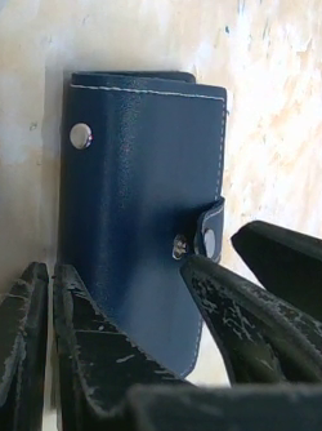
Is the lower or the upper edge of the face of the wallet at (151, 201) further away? lower
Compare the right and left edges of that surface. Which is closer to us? left
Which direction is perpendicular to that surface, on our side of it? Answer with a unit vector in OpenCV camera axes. [0.84, 0.18, -0.51]
